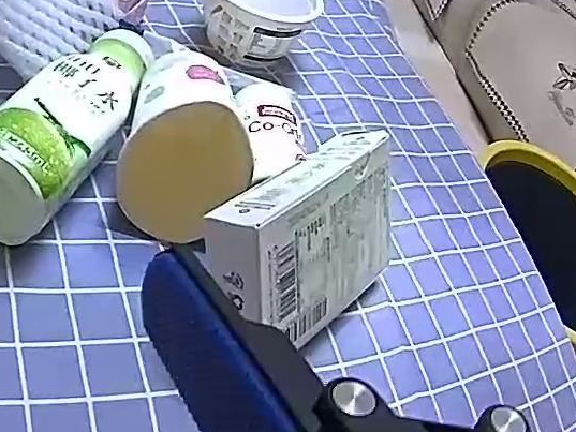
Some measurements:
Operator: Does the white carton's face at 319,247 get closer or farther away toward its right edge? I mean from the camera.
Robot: Farther away.
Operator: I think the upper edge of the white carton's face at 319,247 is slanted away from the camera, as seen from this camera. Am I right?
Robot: No.
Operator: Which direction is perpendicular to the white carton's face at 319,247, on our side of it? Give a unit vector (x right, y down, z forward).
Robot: [0.81, 0.13, -0.58]
